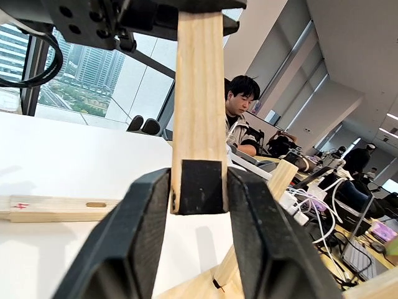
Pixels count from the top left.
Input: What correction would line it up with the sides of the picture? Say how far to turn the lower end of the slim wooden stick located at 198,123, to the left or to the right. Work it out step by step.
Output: Ends: lower 195,213; upper 202,11
Result: turn it 2° right
